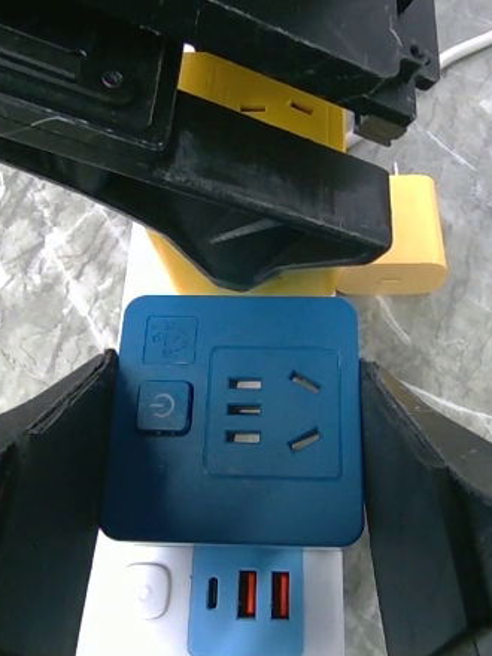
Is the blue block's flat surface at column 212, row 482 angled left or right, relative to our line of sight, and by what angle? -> Left by 7 degrees.
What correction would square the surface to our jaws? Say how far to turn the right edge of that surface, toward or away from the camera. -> Turn it away from the camera by 2 degrees.
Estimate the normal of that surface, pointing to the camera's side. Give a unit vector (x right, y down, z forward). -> [-0.06, -0.32, -0.94]
